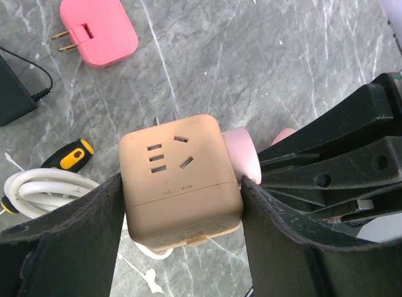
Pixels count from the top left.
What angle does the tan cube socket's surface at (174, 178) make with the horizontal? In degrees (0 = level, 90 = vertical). 38°
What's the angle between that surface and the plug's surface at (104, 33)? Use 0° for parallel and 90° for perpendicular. 38°
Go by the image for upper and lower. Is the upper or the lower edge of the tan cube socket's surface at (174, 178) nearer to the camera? lower
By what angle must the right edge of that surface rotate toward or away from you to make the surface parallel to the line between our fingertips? turn it 4° away from me
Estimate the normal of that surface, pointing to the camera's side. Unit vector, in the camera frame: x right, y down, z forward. (-0.06, -0.38, -0.92)
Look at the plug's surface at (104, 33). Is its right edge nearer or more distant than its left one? more distant
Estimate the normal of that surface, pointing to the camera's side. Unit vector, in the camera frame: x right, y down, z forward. (0.45, 0.02, -0.89)
